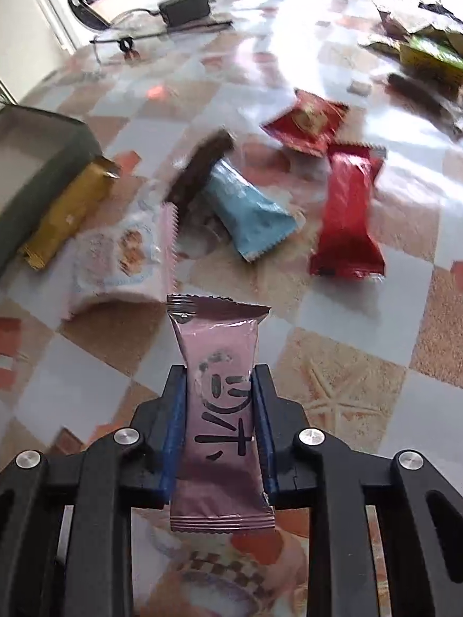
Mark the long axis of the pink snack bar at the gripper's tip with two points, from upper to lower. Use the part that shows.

[219, 294] and [217, 533]

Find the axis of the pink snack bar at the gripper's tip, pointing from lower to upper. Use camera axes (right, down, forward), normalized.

(0.00, -0.95, 0.31)

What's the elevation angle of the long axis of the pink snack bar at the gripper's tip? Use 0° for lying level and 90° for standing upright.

1 degree

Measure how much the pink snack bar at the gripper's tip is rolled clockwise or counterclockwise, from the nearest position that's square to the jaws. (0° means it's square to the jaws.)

1 degree CW

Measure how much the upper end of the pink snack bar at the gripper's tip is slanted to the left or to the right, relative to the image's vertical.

1 degree right

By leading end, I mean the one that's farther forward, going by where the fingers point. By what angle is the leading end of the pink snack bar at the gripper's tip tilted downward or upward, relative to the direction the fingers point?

54 degrees up

